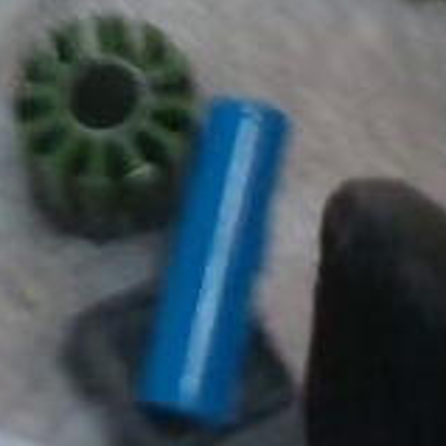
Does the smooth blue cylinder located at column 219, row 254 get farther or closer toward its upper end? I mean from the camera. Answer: Farther.
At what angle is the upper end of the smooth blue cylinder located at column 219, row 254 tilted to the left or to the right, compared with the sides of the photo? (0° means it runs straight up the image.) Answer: 12 degrees to the right.
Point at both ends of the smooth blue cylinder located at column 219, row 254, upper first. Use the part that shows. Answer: column 253, row 99 and column 183, row 416
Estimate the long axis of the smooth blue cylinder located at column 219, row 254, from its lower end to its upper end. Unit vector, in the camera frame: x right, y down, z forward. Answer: (0.24, -0.95, 0.21)
